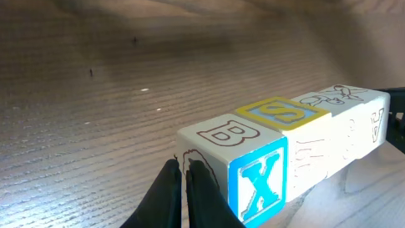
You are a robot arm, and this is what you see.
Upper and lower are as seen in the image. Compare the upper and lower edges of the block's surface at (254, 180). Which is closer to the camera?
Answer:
the upper edge
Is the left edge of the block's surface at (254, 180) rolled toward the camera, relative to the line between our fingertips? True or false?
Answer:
true
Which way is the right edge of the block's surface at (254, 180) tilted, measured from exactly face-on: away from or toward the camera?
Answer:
away from the camera
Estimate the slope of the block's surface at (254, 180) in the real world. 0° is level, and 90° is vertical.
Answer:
14 degrees
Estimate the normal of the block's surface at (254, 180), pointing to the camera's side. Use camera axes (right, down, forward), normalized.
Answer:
[0.58, 0.26, -0.77]
